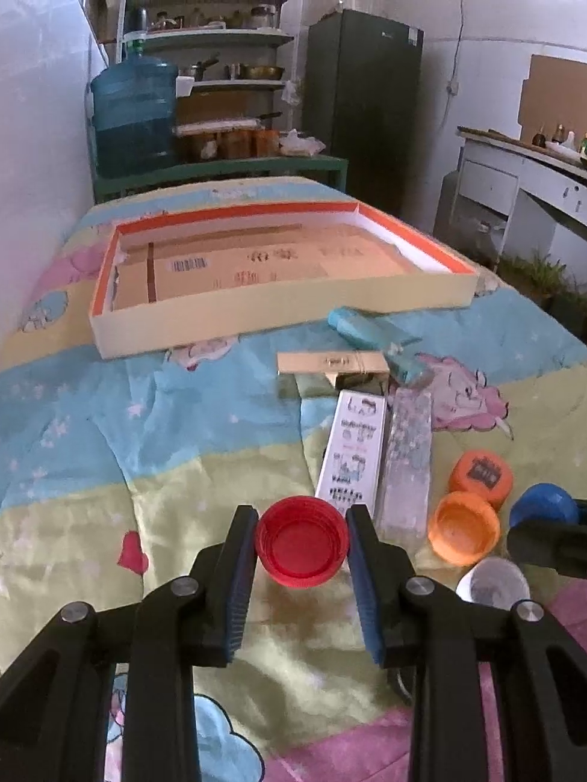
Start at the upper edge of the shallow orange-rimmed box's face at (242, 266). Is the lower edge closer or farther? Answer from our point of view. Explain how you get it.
Normal (right, down, forward): x=0.03, y=-0.76, z=-0.64
Result: Closer.
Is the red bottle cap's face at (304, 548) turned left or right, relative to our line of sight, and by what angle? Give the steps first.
Normal (right, down, forward): x=0.09, y=-0.57, z=-0.82
Result: Right by 7°.
